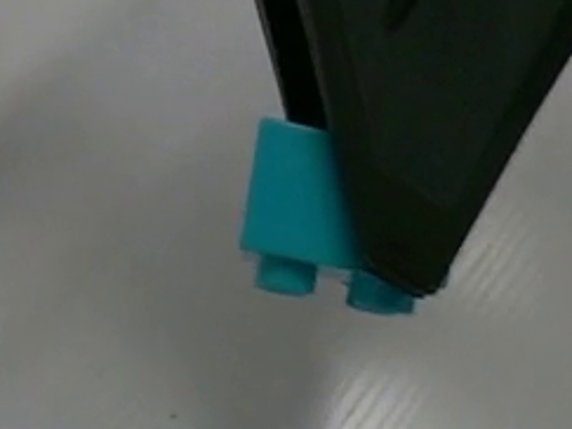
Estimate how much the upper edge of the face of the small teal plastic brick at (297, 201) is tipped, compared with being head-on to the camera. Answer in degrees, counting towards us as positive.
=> -6
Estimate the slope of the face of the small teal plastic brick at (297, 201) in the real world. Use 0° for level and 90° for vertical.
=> 20 deg.
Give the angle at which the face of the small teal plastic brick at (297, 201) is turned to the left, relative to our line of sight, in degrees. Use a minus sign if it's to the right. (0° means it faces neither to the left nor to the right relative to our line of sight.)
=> -2
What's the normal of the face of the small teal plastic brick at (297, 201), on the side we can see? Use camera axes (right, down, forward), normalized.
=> [0.02, -0.09, -1.00]
